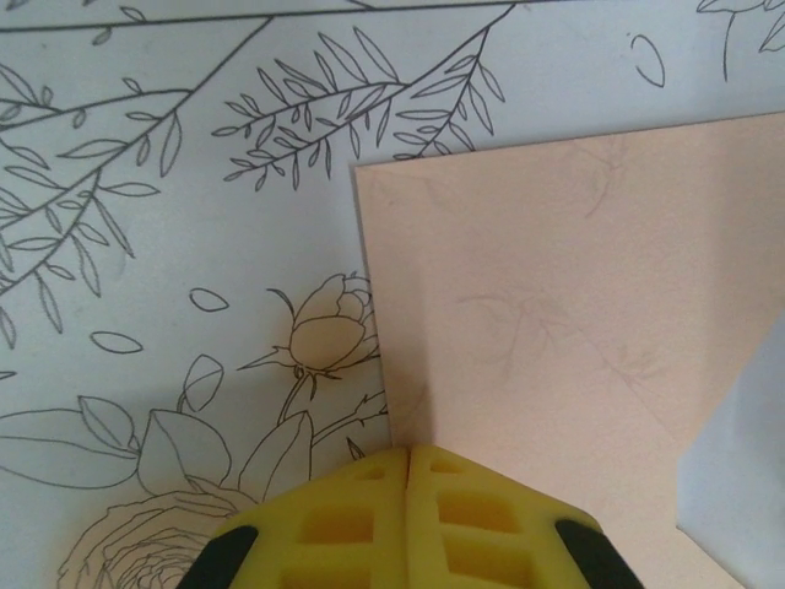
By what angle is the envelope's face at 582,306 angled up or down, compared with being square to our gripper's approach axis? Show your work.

Normal (right, down, forward): [0.23, 0.22, -0.95]
Fingers: [0.01, -0.43, 0.90]
Result: up by 12°

